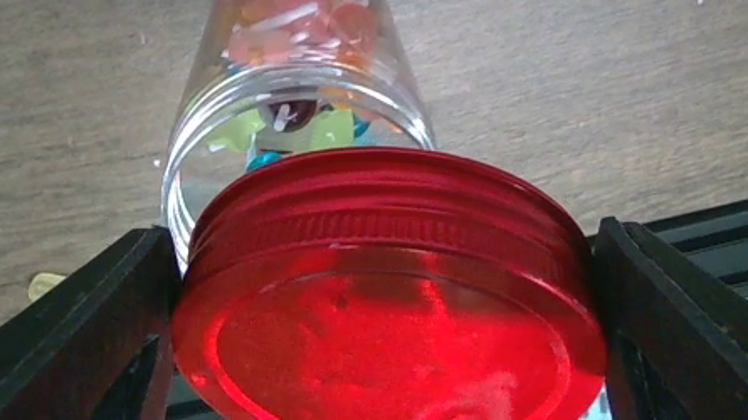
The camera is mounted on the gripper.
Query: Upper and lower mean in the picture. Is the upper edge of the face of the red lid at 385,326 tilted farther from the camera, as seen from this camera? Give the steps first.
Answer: Normal (right, down, forward): (-0.05, 0.72, -0.69)
Result: No
